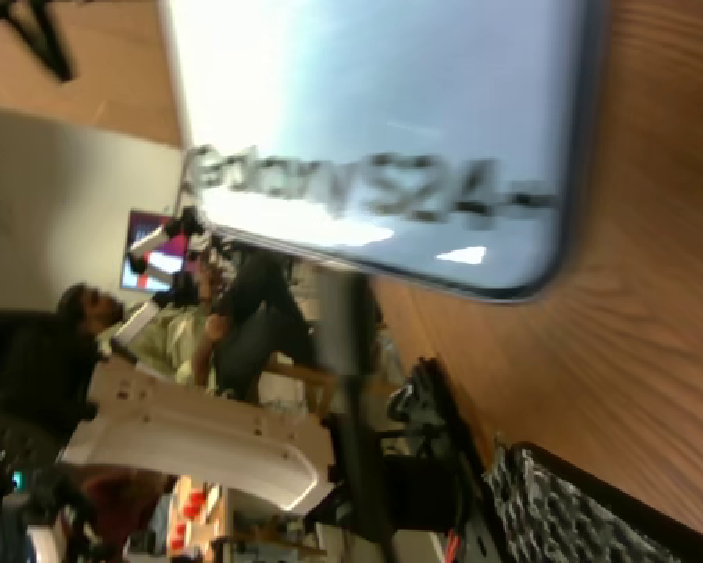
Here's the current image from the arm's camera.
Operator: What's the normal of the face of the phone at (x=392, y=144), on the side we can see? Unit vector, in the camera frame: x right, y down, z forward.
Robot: [-0.62, 0.29, -0.73]
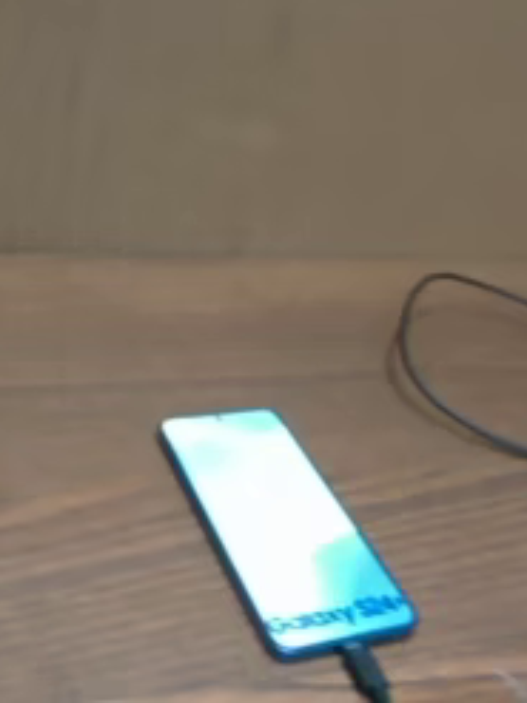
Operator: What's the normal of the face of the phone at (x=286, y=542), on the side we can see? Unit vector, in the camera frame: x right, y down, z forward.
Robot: [0.20, -0.81, -0.55]
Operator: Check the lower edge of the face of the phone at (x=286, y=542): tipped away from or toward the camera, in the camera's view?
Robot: Toward.
